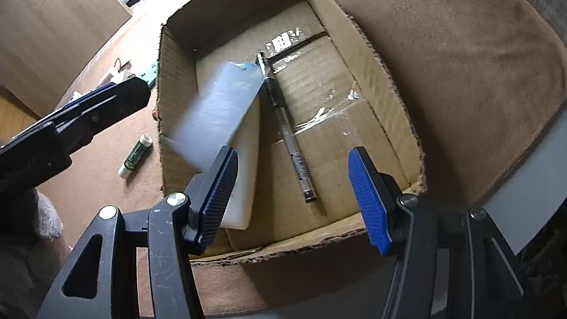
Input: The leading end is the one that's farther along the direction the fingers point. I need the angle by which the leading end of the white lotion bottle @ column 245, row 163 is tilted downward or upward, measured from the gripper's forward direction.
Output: Upward by 46°
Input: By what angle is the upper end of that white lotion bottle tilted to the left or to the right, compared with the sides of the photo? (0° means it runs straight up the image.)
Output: To the right by 6°
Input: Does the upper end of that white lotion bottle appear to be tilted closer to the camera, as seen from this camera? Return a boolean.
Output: False
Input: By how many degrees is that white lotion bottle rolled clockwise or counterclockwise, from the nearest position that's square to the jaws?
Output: Clockwise by 4°
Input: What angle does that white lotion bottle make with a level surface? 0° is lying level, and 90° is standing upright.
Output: 3°
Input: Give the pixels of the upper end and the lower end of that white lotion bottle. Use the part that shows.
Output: column 254, row 95 and column 239, row 230
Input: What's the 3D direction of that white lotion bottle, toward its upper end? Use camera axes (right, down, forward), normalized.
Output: x=0.07, y=-0.97, z=0.22
